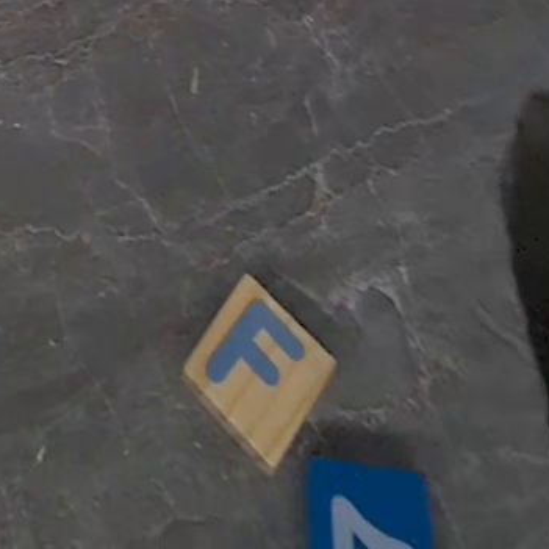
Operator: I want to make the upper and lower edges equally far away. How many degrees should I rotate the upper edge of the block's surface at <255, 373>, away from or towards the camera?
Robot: turn it towards the camera by 10°
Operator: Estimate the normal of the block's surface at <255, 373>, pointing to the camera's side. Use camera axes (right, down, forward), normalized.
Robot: (0.09, -0.24, -0.97)
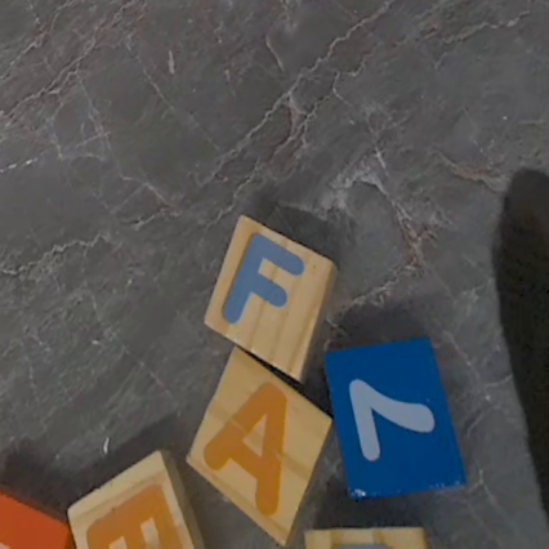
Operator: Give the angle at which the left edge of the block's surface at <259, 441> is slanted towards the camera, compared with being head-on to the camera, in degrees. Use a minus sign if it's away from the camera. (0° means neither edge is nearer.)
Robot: -10
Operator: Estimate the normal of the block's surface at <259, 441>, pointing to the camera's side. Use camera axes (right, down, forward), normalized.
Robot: (-0.15, -0.11, -0.98)
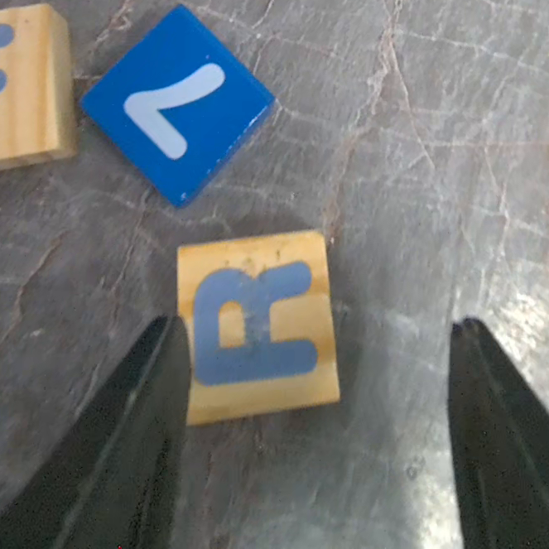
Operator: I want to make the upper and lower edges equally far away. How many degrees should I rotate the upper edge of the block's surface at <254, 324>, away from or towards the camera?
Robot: turn it away from the camera by 9°
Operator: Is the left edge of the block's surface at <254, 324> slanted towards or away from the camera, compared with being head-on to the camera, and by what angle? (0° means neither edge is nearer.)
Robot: towards by 1°
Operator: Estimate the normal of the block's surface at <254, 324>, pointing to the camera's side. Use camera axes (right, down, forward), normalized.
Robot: (0.05, 0.09, -0.99)
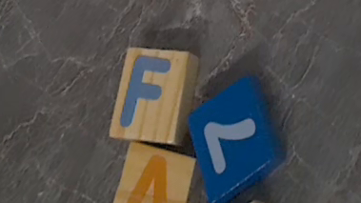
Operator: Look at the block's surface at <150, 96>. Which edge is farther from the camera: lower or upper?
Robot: upper
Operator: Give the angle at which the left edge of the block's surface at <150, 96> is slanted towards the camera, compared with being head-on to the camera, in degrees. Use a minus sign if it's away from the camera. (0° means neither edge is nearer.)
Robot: -24
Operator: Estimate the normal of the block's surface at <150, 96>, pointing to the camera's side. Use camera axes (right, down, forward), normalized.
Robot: (-0.36, -0.14, -0.92)
